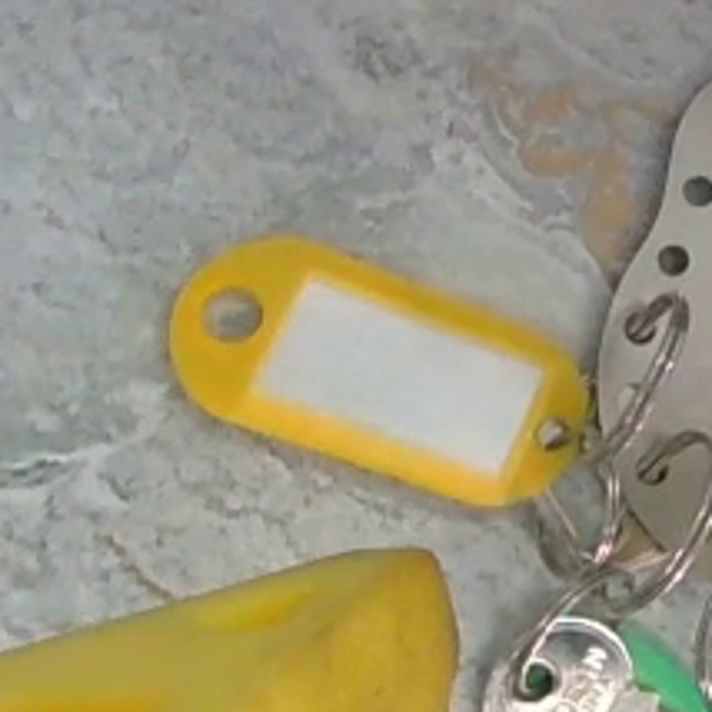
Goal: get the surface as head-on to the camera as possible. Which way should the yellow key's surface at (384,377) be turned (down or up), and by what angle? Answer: turn it up by 1°
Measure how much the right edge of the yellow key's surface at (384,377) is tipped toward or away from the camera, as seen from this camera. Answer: away from the camera by 4°
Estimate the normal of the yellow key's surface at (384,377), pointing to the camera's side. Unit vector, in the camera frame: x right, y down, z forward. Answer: x=0.04, y=0.01, z=-1.00
